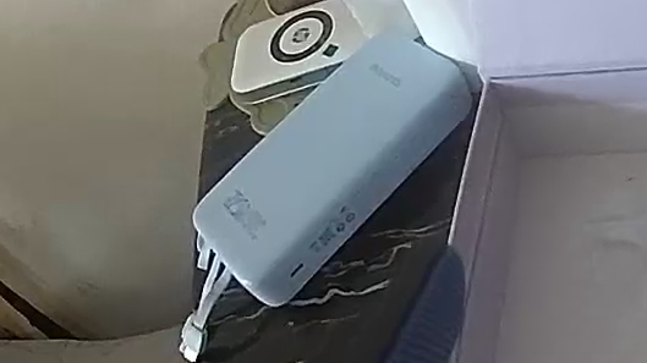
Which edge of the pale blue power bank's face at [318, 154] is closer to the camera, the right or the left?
right
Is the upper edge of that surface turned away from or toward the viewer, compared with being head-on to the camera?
away
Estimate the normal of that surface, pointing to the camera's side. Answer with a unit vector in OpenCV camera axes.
(-0.42, -0.54, -0.73)
